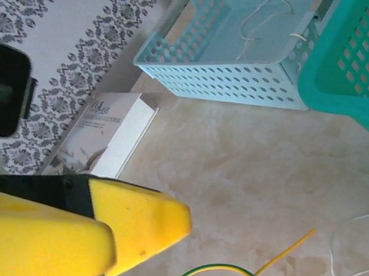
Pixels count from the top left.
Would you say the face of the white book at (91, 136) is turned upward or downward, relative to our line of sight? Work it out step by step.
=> Normal (right, down, forward): x=-0.65, y=-0.55, z=-0.52
Result: Up
